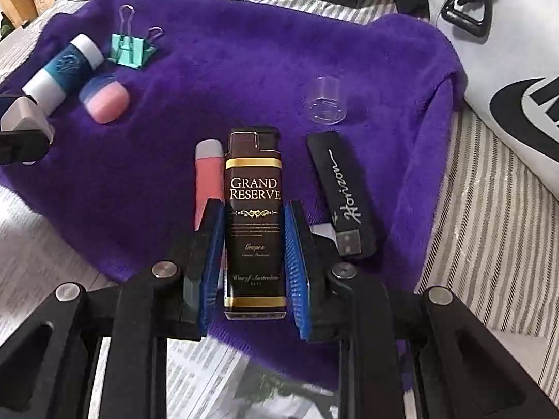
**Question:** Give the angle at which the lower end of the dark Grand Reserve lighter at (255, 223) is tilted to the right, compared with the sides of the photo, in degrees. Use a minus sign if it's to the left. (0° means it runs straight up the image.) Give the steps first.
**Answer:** Ends: lower (257, 319); upper (252, 126)
Result: 2

